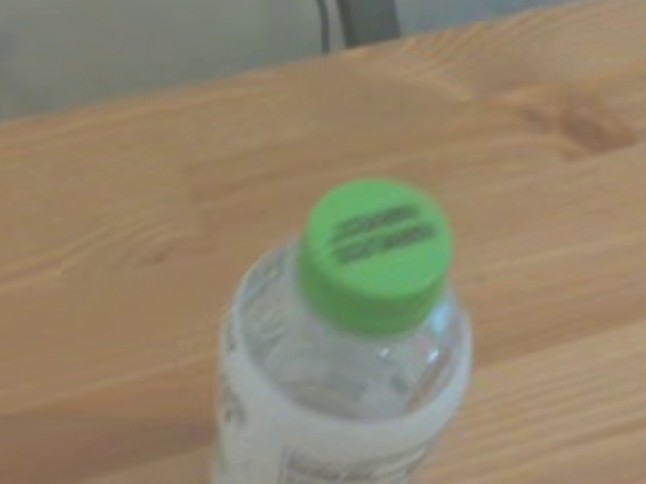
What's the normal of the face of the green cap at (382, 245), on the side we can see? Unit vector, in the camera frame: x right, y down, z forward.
[0.08, -0.49, -0.87]

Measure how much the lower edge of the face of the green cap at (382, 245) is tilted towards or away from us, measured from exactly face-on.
30° towards us.

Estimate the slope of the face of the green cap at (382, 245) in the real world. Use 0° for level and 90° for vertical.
2°.

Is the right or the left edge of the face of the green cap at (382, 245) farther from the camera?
The right edge.

